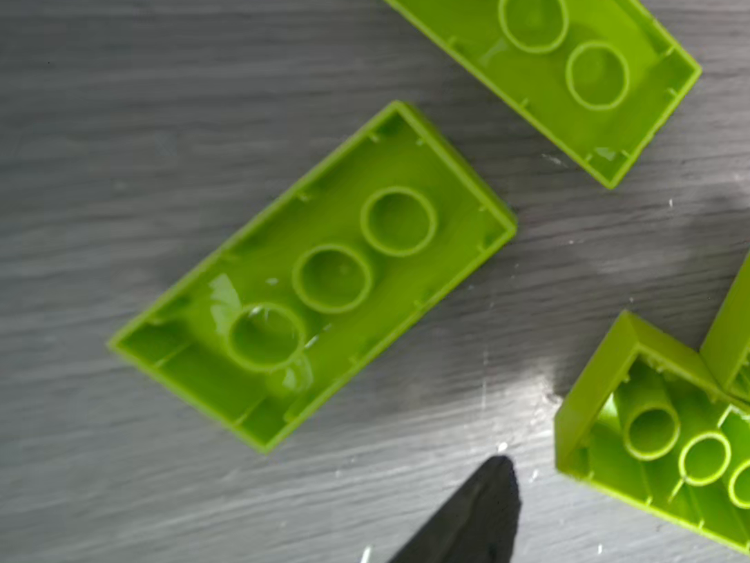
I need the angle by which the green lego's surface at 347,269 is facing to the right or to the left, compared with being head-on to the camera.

19 degrees to the left

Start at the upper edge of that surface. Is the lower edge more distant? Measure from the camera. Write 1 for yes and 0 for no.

1

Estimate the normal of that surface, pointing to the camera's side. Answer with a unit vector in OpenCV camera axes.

(-0.27, 0.34, -0.90)

